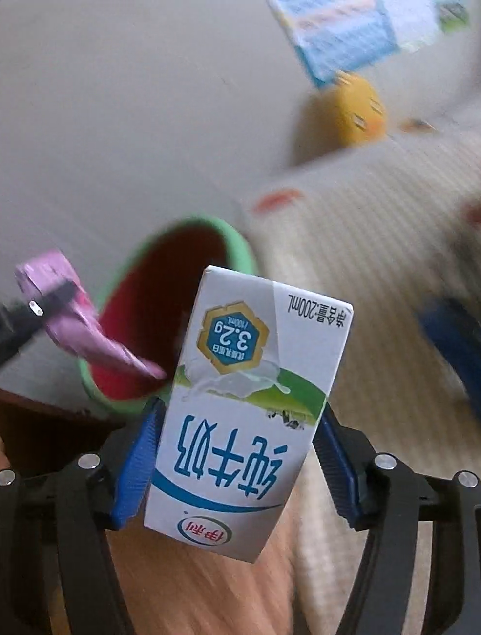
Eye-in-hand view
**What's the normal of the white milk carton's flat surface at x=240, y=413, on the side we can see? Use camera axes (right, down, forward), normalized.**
x=-0.12, y=-0.03, z=-0.99

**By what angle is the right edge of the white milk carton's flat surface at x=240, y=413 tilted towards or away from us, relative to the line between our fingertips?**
towards us by 7 degrees

